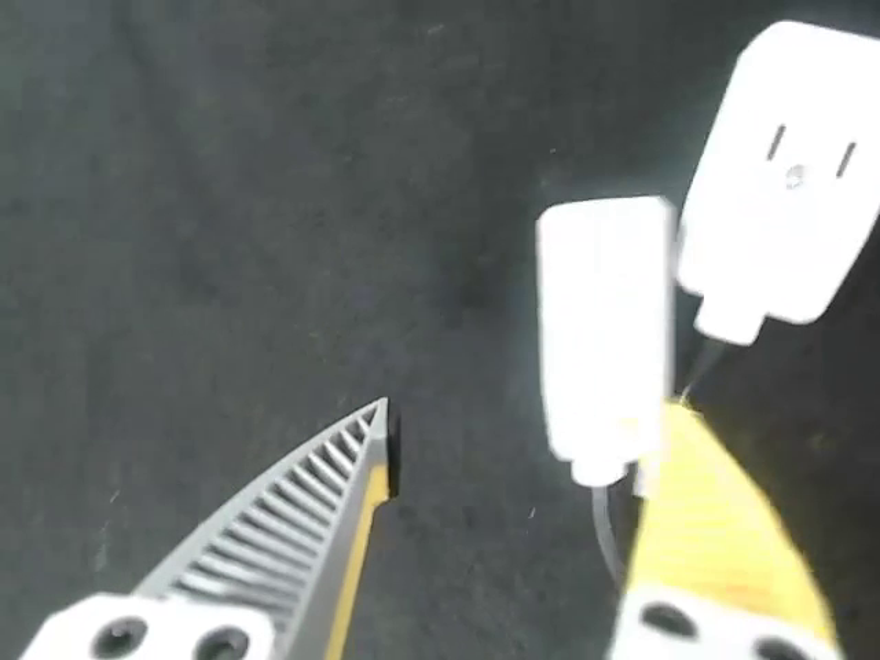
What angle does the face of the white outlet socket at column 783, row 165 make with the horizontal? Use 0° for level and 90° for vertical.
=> 6 deg
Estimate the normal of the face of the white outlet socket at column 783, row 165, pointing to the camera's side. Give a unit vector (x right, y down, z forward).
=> x=-0.24, y=0.23, z=-0.94
